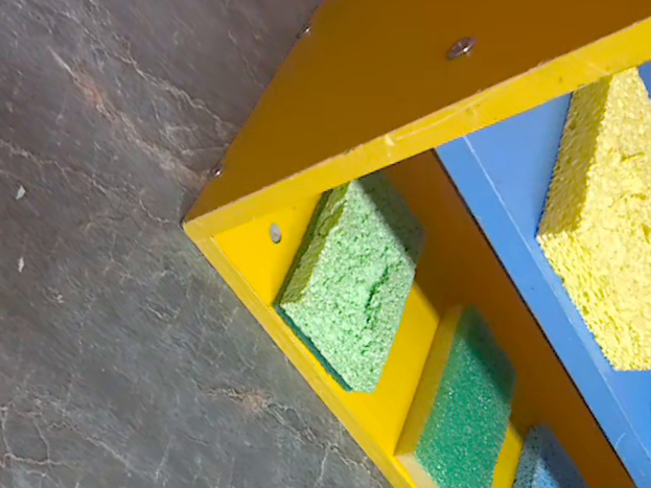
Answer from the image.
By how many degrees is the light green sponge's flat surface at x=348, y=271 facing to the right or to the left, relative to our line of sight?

right by 53 deg

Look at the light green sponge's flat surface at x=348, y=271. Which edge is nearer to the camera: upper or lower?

lower

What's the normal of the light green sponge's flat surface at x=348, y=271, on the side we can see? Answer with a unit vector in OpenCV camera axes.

[0.76, -0.24, -0.61]

